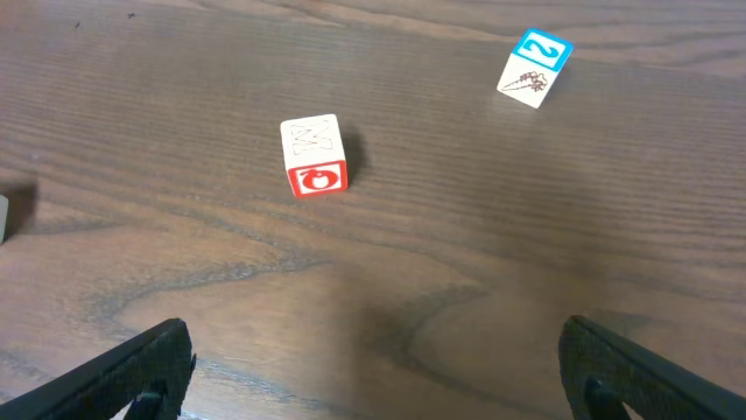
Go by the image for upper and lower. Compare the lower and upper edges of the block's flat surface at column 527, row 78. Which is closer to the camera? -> upper
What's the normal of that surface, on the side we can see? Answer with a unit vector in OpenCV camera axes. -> (-0.55, 0.71, -0.43)
